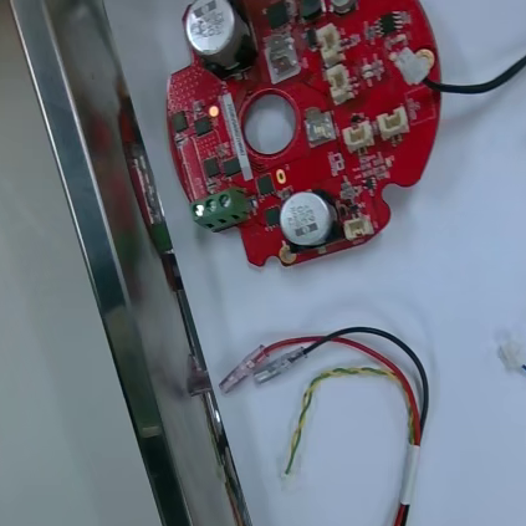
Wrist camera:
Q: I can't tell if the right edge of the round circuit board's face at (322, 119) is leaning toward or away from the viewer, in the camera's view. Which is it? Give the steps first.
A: Normal (right, down, forward): (-0.31, 0.03, -0.95)
Result: Toward
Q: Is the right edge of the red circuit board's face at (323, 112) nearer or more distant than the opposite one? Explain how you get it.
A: Normal (right, down, forward): (-0.31, 0.03, -0.95)
Result: Nearer
